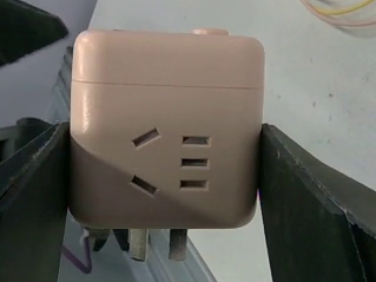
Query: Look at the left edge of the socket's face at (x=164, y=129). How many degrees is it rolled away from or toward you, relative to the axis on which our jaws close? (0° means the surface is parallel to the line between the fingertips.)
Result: 5° toward
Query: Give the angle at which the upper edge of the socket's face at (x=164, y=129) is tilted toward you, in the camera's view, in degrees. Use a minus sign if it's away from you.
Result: 8
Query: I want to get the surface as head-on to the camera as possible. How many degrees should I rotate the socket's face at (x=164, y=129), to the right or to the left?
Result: turn it 4° left
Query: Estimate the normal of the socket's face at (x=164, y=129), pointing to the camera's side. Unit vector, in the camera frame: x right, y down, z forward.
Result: x=0.12, y=0.16, z=-0.98
